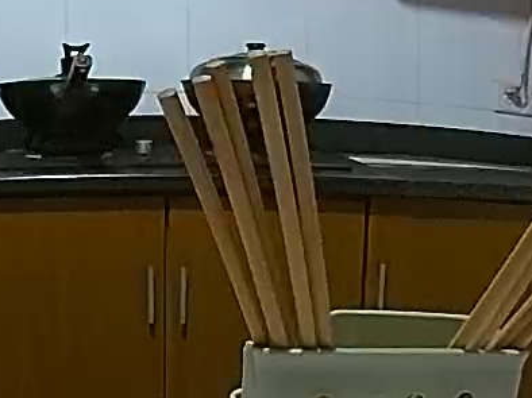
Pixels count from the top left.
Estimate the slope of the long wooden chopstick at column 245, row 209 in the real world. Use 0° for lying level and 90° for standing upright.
63 degrees
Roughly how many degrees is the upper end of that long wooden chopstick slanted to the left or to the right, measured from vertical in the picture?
14 degrees left
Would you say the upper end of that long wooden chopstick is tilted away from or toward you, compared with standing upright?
Toward
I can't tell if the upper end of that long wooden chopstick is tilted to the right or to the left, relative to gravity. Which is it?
Left
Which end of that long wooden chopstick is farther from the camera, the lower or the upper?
Lower
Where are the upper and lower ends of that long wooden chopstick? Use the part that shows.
column 210, row 74 and column 278, row 345
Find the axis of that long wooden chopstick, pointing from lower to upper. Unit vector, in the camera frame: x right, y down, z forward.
(-0.19, -0.86, -0.48)
